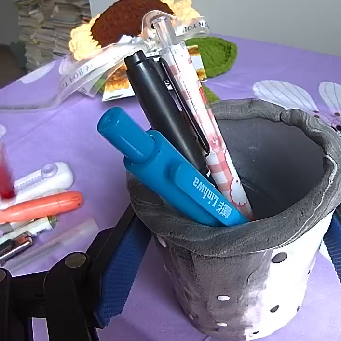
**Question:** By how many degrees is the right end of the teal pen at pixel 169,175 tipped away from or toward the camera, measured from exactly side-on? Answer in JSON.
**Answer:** {"direction": "away", "degrees": 31}

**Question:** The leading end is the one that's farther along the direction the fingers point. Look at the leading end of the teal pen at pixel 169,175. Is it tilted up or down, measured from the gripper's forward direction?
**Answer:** Down

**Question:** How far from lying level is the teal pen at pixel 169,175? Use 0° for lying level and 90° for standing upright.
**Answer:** 56°

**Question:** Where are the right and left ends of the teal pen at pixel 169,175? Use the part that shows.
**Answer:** 239,232 and 103,114

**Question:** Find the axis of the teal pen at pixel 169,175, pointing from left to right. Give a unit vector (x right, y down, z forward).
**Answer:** (0.67, 0.58, 0.46)

